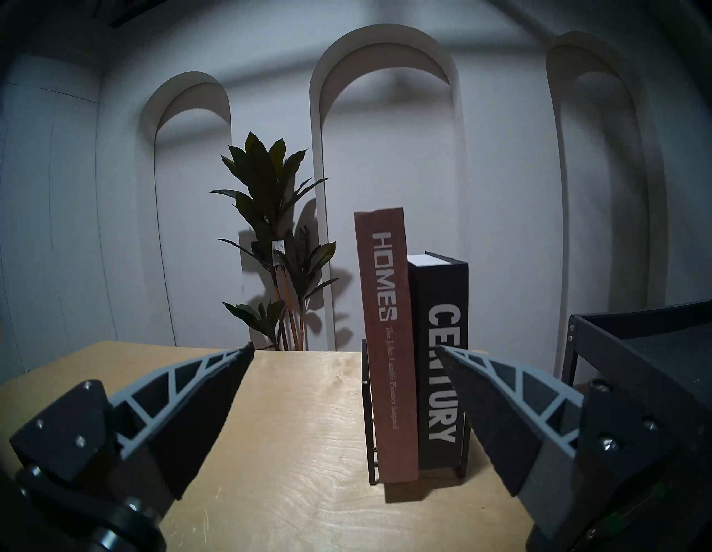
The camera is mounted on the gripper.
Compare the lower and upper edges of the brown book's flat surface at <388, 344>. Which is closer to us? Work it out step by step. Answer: Normal (right, down, forward): (0.01, 0.15, -0.99)
Result: The upper edge.
